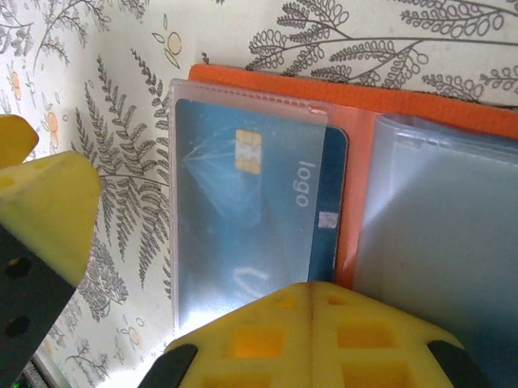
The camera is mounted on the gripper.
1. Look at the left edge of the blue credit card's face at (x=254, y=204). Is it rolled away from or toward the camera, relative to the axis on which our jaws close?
away
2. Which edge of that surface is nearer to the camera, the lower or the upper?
upper
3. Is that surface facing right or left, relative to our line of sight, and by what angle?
left by 43°
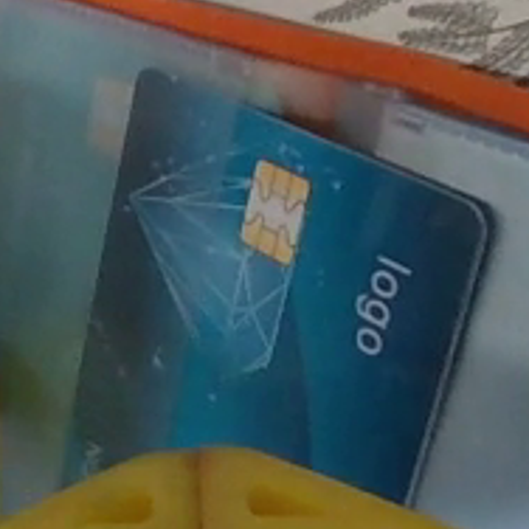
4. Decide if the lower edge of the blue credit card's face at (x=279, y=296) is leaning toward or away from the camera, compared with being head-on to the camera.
away
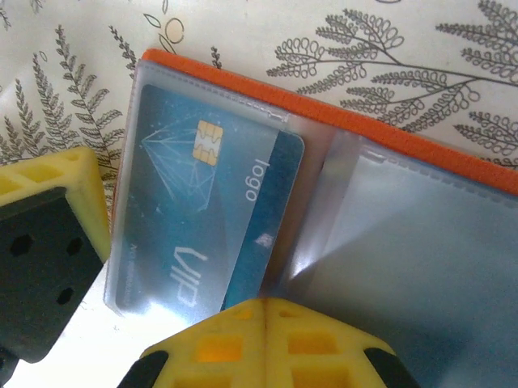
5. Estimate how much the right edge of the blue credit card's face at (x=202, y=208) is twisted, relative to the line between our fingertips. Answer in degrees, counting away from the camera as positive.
-25
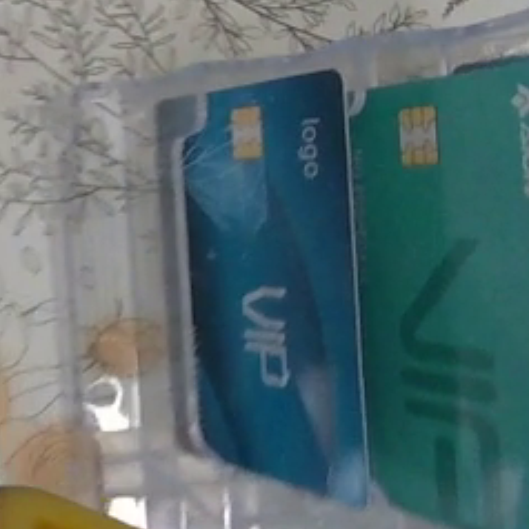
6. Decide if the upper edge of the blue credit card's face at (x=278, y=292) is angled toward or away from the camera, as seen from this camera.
toward
